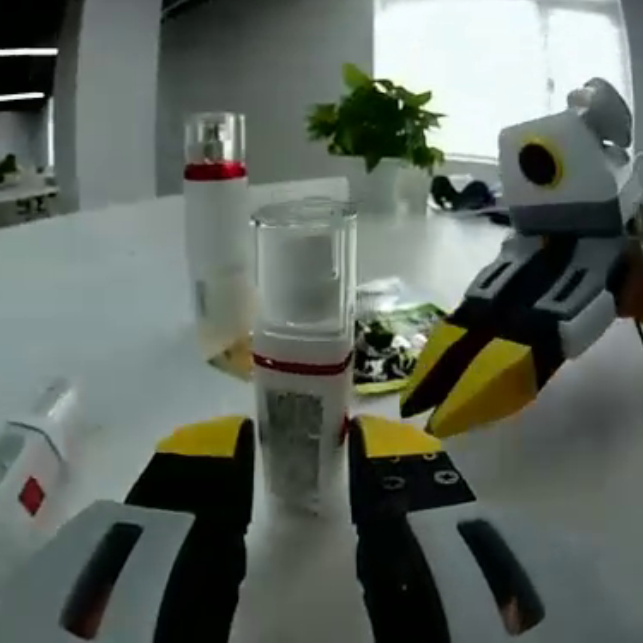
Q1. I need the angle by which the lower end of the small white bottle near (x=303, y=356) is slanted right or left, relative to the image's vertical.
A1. 1 degree left.

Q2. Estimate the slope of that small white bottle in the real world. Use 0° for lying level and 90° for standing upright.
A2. 85 degrees.

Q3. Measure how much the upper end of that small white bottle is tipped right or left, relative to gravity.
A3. 0 degrees.

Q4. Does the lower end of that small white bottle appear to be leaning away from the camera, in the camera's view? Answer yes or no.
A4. Yes.

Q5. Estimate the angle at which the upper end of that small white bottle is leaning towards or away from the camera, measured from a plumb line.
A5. 5 degrees away from the camera.

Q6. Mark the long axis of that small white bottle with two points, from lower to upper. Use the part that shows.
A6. (x=299, y=511) and (x=306, y=199)

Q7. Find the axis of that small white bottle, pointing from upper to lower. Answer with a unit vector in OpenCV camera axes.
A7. [-0.03, 0.93, 0.37]

